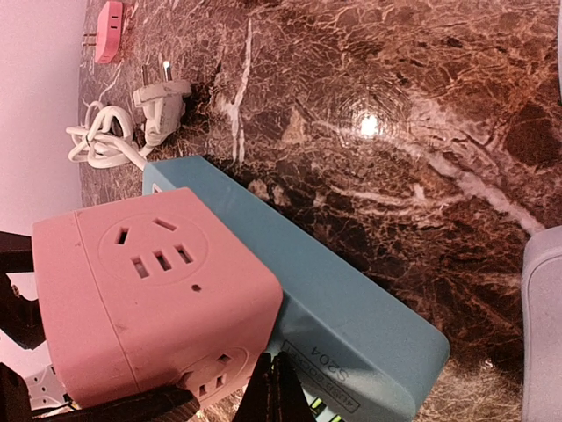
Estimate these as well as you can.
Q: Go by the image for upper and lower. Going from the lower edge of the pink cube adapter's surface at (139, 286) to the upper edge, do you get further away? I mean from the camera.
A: Yes
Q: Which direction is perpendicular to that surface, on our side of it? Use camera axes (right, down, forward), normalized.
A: x=0.21, y=-0.83, z=-0.52
